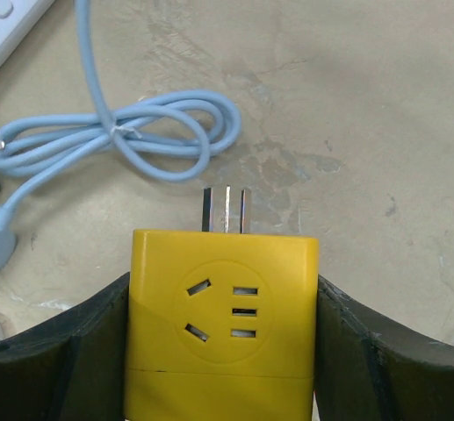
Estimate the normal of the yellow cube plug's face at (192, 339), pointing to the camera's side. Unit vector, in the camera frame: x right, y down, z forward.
x=0.02, y=-0.13, z=-0.99
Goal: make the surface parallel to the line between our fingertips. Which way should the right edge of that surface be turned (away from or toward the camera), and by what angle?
turn it 1 deg toward the camera
